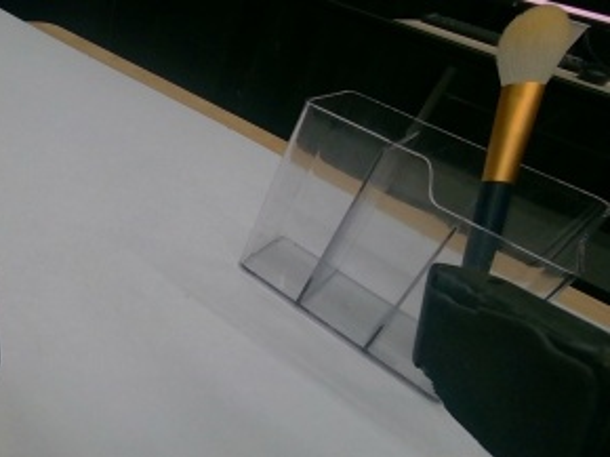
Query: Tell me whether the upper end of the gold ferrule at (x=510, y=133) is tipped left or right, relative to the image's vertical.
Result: Right.
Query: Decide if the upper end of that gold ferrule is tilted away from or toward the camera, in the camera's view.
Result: Away from the camera.
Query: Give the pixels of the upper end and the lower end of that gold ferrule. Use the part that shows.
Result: (x=524, y=82) and (x=497, y=181)
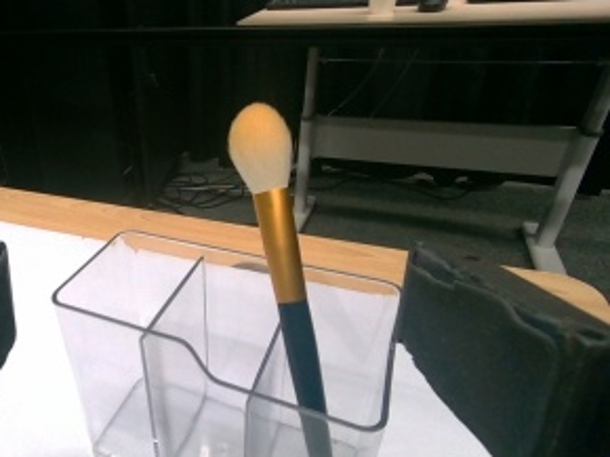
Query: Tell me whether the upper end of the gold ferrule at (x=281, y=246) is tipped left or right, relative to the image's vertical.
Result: Left.
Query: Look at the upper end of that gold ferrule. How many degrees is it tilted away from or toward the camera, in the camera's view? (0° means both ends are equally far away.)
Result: Away from the camera by 1 deg.
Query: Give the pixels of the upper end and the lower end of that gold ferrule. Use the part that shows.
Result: (x=269, y=191) and (x=293, y=301)
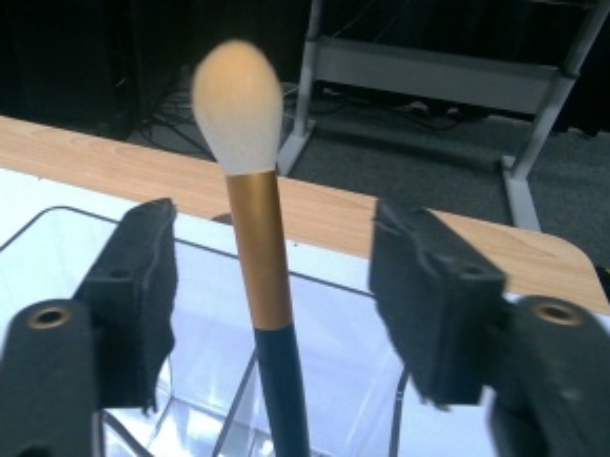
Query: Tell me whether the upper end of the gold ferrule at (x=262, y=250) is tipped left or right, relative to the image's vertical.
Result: Left.
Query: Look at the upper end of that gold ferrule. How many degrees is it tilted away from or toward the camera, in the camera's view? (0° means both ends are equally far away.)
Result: Toward the camera by 11 deg.
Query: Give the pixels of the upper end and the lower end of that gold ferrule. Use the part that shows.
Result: (x=250, y=174) and (x=274, y=329)
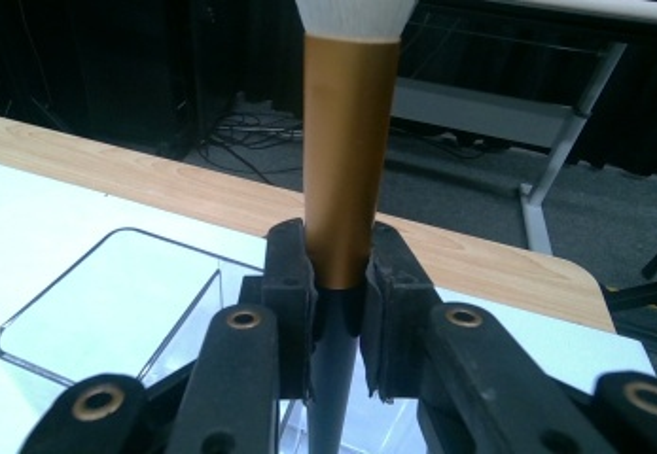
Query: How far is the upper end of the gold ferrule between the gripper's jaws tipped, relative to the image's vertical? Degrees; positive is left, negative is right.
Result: -4
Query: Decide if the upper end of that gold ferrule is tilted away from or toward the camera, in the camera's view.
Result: Toward the camera.
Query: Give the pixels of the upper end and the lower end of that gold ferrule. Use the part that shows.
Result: (x=354, y=35) and (x=335, y=288)
